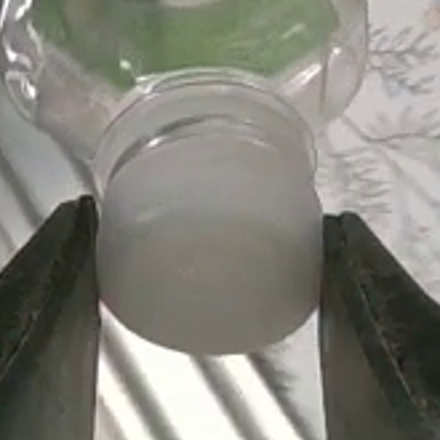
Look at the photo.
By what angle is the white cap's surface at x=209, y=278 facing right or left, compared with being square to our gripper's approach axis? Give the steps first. Normal (right, down, forward): [0.00, 0.57, -0.82]
Fingers: [0.01, -0.84, 0.55]
Result: right by 1 deg
